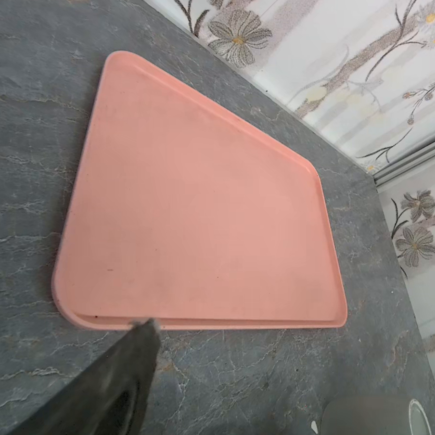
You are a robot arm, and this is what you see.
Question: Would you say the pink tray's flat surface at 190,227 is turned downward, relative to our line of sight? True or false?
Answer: false

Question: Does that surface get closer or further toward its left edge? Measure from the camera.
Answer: closer

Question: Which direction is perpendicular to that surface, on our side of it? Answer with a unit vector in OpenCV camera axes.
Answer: [0.63, -0.36, -0.69]

